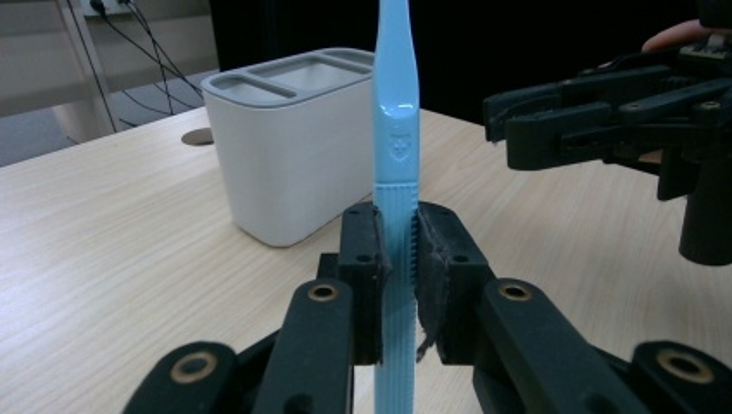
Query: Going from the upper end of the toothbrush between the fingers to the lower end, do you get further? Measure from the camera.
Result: yep
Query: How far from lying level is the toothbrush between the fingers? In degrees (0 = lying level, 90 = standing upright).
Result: 68°
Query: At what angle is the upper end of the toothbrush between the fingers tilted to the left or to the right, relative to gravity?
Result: to the left by 9°
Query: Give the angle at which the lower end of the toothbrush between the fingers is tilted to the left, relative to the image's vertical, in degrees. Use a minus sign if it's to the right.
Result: -1
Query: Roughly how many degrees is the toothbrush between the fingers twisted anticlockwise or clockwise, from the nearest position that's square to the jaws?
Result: anticlockwise by 2°
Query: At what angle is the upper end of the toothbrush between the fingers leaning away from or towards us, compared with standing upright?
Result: away from us by 20°
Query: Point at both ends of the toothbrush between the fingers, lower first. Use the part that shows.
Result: 403,413 and 394,0
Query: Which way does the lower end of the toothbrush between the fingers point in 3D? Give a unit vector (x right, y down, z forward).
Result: [0.04, 0.97, 0.25]
